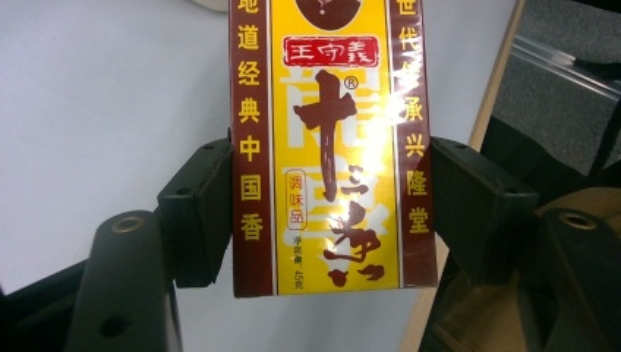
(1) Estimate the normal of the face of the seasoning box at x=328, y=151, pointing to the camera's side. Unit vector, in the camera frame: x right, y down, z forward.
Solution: (0.09, -0.07, -0.99)
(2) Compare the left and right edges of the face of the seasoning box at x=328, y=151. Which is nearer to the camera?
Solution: Left.
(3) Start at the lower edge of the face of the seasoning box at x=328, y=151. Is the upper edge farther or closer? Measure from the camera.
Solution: Farther.
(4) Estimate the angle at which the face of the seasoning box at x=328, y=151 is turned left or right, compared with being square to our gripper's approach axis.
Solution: 5° right.
